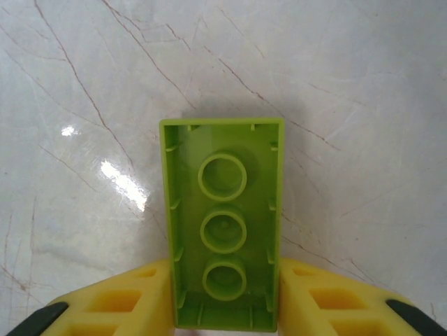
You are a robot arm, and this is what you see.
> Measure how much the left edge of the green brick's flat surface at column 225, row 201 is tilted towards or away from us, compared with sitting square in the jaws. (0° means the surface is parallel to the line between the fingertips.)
6° away
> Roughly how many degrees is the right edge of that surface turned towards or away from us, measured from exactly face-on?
6° towards
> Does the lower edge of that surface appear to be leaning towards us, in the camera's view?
no
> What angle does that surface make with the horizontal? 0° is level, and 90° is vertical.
3°
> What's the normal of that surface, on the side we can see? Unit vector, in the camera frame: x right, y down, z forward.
(-0.11, 0.22, -0.97)
